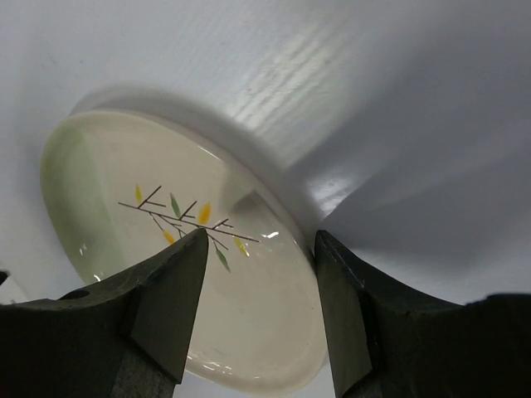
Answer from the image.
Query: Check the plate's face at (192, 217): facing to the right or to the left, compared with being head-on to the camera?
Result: to the left
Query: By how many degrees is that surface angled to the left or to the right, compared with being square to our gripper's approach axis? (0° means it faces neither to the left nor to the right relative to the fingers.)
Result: 25° to the left
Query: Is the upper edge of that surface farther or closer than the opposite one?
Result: closer
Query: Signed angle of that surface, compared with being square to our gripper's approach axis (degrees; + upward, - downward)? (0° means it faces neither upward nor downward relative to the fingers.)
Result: 17
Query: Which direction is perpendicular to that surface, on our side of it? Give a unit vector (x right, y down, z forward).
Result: [-0.43, 0.50, -0.75]
